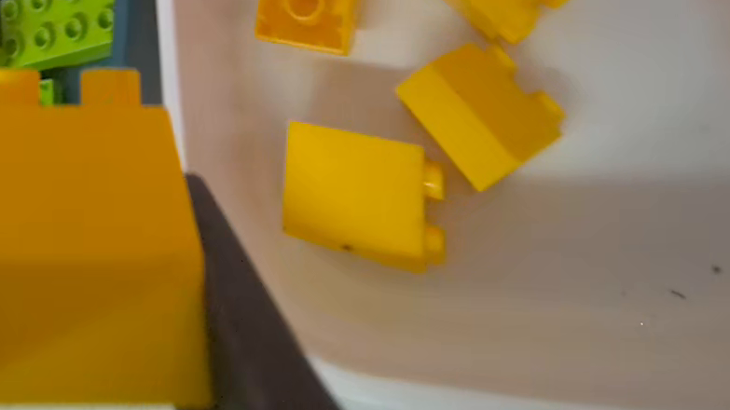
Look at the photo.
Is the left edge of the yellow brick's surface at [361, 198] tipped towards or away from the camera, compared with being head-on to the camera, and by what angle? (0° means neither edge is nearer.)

7 deg away.

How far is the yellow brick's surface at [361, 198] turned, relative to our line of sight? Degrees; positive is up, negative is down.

0

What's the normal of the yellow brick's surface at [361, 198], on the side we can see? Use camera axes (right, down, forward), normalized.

x=-0.12, y=0.00, z=-0.99

